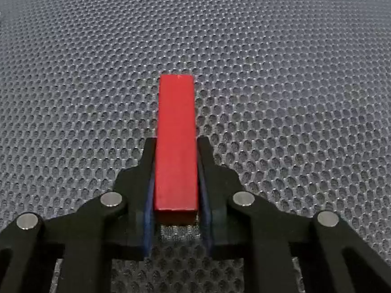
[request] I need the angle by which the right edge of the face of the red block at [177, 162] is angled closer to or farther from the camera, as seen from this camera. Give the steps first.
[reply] Normal (right, down, forward): x=0.06, y=-0.52, z=-0.85
Result: 1 degree farther
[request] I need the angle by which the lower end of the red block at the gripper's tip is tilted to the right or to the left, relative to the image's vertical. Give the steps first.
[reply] Ends: lower [176, 224]; upper [176, 74]
Result: 0 degrees
